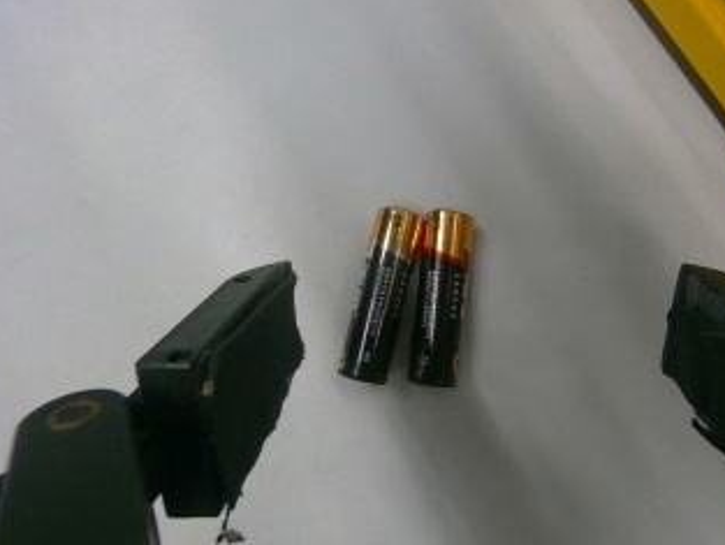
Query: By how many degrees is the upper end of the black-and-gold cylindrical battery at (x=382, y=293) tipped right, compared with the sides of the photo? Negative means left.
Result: 15
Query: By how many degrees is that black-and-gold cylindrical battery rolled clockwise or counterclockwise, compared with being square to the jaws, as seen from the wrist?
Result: Clockwise by 16 degrees.
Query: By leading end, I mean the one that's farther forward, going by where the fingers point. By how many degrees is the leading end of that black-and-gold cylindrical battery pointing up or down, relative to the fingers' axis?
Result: Up by 63 degrees.
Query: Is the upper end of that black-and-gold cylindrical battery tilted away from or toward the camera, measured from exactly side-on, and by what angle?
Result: Away by 4 degrees.
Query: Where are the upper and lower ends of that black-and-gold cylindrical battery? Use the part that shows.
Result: (x=405, y=209) and (x=358, y=379)
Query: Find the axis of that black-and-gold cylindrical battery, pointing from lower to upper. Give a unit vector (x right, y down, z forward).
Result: [0.27, -0.96, 0.11]
